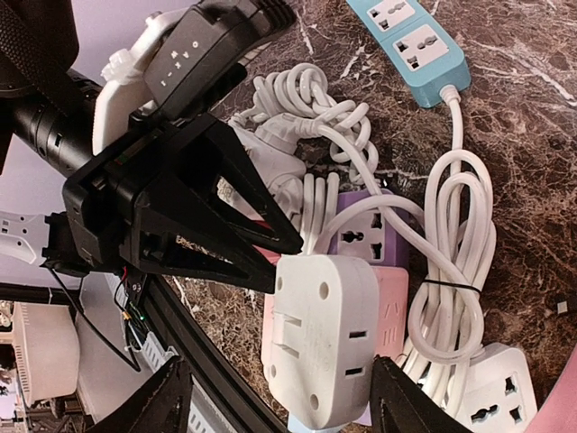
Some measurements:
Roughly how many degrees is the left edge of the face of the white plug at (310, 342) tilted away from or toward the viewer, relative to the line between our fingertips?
Away by 61 degrees.
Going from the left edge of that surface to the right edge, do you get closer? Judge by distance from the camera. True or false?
True.
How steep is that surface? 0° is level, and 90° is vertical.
24 degrees.
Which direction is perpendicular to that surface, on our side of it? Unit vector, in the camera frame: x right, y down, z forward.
(-0.87, -0.14, -0.47)
